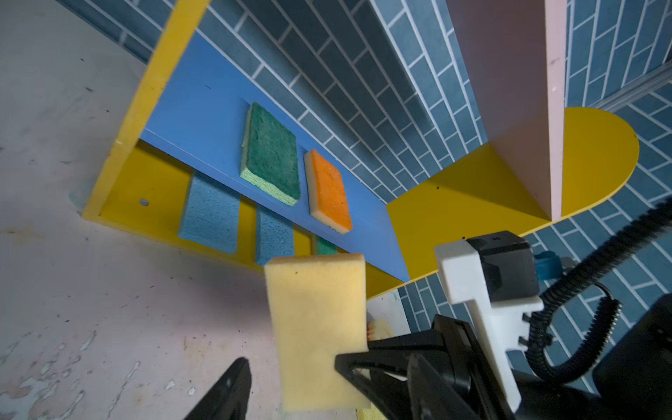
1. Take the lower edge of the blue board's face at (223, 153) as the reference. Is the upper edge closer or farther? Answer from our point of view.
farther
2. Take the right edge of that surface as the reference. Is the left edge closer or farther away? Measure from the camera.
closer
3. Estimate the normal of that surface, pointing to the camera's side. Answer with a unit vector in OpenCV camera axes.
[0.76, -0.49, -0.43]
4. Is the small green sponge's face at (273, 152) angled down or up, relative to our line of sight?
up
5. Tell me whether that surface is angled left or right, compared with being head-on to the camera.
right
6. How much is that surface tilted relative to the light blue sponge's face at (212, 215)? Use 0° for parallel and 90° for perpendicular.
0°
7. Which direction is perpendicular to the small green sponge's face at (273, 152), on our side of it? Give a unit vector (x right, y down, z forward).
[0.76, -0.49, -0.44]
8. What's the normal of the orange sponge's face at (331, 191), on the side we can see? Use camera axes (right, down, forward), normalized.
[0.75, -0.48, -0.45]
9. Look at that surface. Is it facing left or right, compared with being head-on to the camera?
right
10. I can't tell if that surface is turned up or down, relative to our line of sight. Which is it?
up
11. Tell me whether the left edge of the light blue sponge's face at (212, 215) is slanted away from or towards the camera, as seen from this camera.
towards
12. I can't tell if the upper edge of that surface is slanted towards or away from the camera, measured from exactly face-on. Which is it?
away
